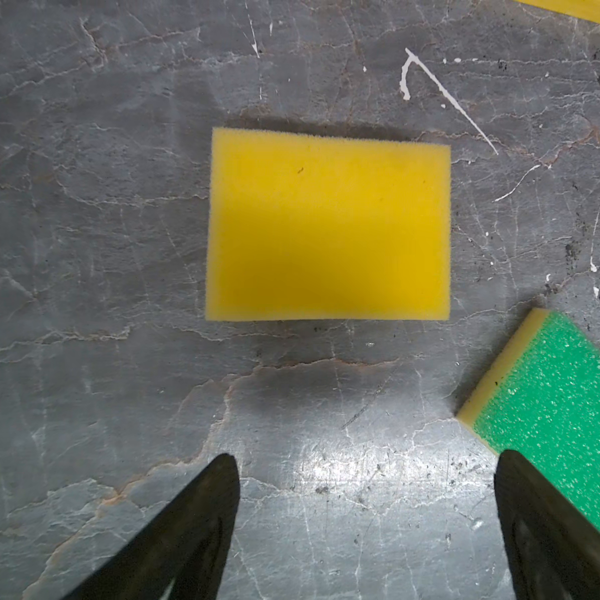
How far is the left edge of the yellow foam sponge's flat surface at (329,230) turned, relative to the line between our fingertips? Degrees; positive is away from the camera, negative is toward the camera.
-9

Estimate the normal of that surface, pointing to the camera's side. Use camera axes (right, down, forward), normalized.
(-0.04, 0.01, -1.00)

